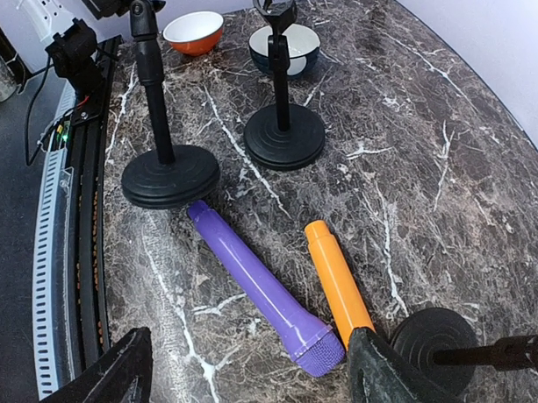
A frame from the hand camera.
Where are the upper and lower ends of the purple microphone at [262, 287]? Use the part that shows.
[195, 202] and [333, 368]

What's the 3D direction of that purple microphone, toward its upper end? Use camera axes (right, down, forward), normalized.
[-0.62, -0.62, 0.48]

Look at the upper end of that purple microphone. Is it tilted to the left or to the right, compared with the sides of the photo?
to the left

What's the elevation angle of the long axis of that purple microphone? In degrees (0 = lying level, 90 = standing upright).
6 deg

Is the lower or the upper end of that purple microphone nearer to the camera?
the lower end

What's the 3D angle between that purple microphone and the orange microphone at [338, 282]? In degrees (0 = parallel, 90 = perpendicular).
22 deg

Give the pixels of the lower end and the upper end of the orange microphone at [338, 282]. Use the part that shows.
[361, 343] and [314, 222]

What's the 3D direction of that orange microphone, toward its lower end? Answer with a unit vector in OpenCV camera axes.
[0.29, 0.82, -0.50]

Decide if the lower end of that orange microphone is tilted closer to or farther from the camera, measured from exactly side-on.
closer to the camera

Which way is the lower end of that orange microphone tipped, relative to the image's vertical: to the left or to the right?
to the right

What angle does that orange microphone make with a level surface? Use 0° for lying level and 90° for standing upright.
3 deg

